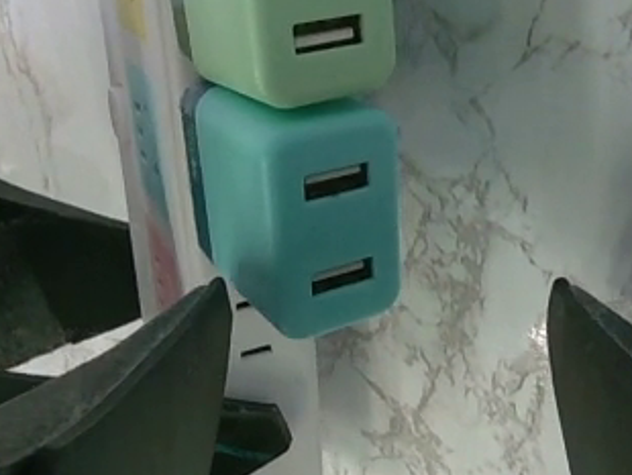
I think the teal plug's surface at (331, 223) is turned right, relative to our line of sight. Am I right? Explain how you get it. Normal (right, down, forward): x=0.35, y=0.38, z=-0.86
Result: yep
